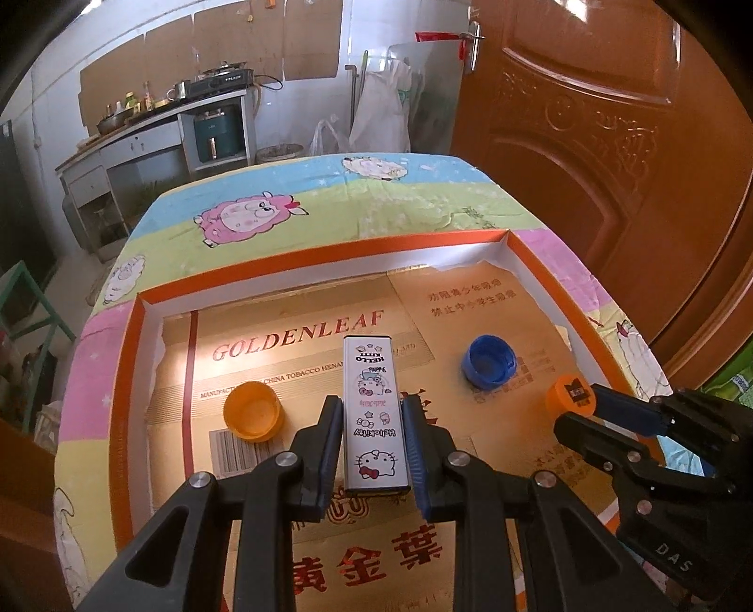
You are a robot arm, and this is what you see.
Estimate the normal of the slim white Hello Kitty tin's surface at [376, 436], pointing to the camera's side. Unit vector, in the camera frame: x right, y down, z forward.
x=0.08, y=-0.67, z=-0.74

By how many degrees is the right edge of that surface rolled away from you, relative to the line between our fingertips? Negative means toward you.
4

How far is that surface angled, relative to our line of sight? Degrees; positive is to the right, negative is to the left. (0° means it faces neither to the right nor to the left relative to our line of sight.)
5

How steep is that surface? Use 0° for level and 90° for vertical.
2°

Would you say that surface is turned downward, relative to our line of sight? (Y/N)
N

